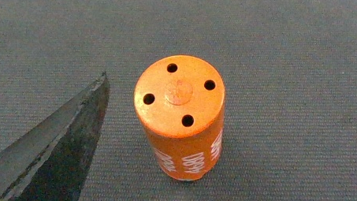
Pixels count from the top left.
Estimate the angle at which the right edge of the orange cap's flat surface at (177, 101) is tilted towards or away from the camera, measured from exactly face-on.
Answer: towards by 2 deg
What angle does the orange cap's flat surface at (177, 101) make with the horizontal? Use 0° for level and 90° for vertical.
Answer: 2 deg
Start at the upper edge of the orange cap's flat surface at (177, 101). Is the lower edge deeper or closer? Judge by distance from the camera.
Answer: closer
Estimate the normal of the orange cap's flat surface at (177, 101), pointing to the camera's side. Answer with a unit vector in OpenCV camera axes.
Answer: [-0.03, -0.48, -0.88]
